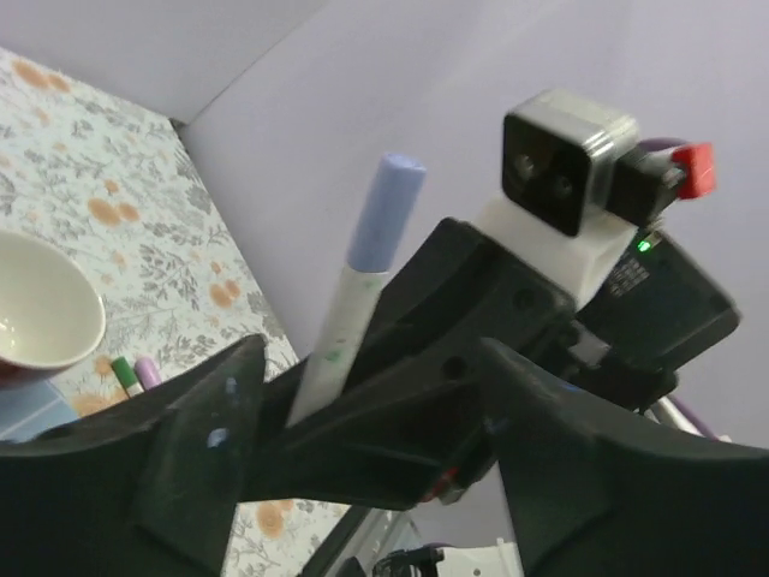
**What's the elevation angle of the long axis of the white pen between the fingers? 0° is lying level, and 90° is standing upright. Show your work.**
Ends: upper column 407, row 156; lower column 306, row 431
Axis, lower to upper (right, down, forward): (0.33, -0.82, -0.47)
Up: (0.81, -0.52, -0.26)
Result: 55 degrees

